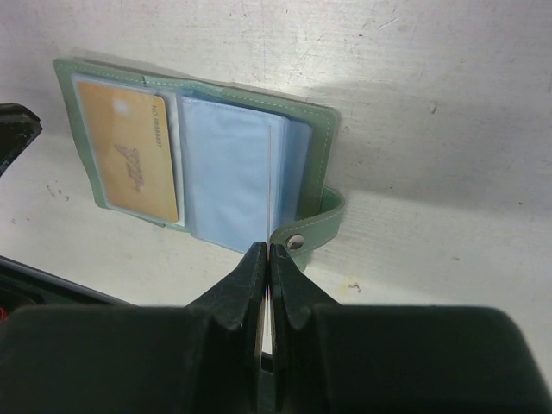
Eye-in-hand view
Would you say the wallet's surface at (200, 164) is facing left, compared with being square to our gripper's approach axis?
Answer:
Yes.
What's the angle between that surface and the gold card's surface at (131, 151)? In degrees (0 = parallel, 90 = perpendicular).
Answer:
2°.
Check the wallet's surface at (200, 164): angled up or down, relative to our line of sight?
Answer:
Down.
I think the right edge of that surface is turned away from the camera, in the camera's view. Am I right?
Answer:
No.
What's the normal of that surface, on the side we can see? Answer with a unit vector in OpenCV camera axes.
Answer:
x=-0.34, y=0.53, z=-0.78
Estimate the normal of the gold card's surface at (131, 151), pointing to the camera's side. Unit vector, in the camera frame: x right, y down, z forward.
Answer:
x=-0.31, y=0.56, z=-0.77
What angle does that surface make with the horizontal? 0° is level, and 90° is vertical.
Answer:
2°.
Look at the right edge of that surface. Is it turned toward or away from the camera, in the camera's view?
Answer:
Toward the camera.
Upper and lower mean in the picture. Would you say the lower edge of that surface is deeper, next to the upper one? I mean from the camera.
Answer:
Yes.
